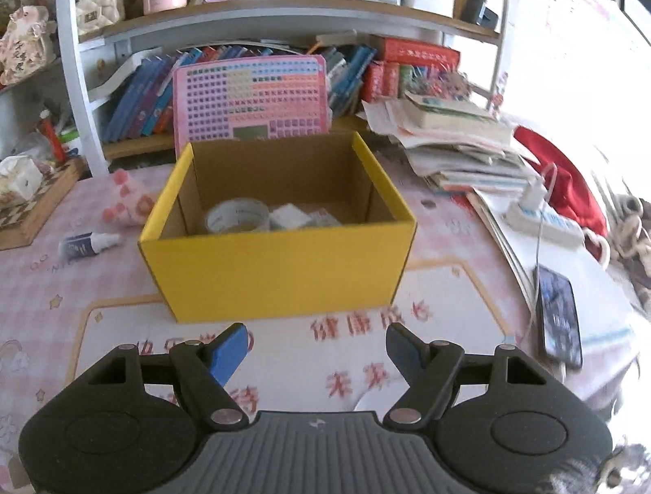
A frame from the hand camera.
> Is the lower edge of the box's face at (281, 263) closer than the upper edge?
No
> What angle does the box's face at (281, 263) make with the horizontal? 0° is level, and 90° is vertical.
89°
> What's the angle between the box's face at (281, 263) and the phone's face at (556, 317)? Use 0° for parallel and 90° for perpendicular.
89°
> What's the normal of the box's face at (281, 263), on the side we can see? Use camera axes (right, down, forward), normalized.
(0.16, 0.68, -0.71)
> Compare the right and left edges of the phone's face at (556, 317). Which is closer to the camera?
Left
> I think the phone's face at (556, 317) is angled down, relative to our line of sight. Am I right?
No
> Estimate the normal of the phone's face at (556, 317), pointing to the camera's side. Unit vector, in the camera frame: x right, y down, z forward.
(0.09, -0.72, -0.69)
